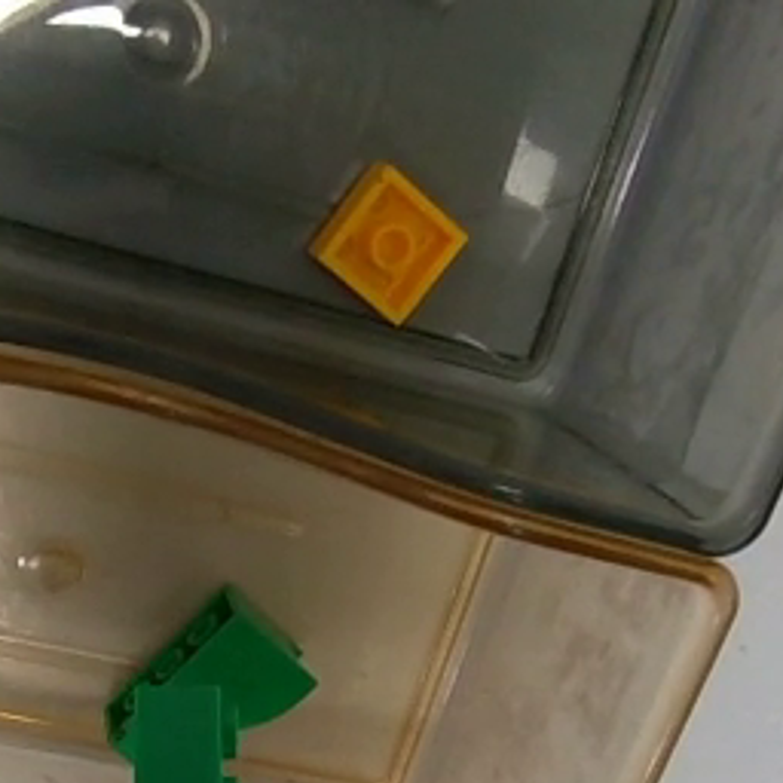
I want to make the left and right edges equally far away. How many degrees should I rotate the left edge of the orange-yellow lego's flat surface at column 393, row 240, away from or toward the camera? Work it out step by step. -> Normal (right, down, forward): [0.19, 0.15, -0.97]
Result: turn it 11 degrees away from the camera
